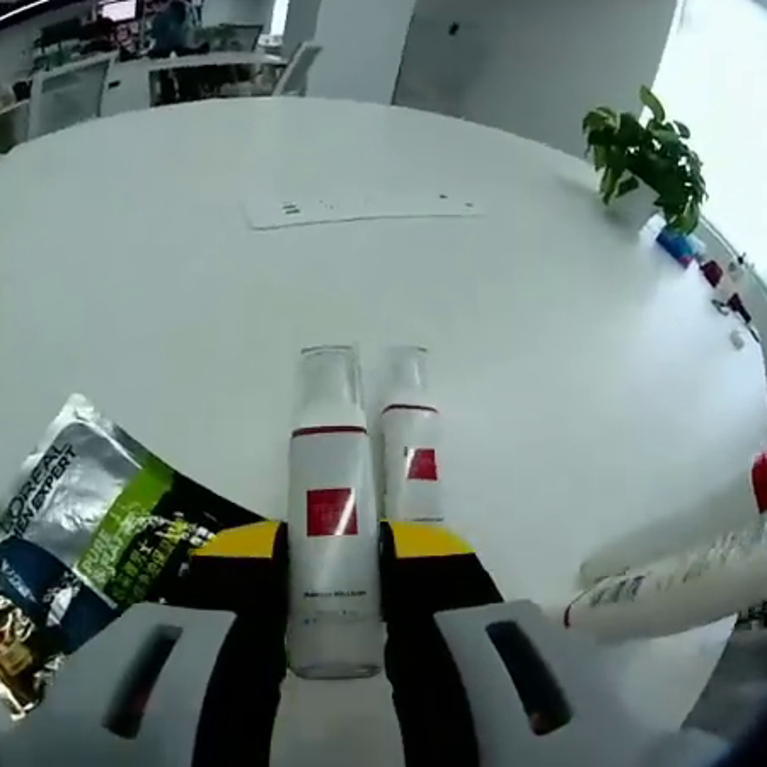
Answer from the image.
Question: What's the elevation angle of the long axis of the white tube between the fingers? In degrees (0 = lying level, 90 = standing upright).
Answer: 0°.

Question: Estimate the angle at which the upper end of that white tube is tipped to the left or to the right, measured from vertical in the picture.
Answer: 1° left.

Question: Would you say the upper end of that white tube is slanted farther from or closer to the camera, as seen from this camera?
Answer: Farther.

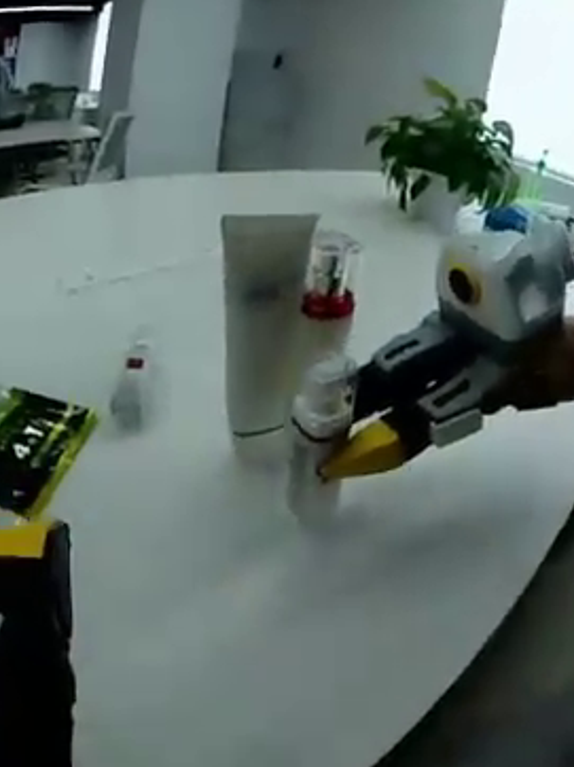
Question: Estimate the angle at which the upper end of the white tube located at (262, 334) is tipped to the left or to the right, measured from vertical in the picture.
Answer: 5° right.

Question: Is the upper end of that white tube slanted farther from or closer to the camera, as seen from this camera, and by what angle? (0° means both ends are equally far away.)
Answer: 30° closer.

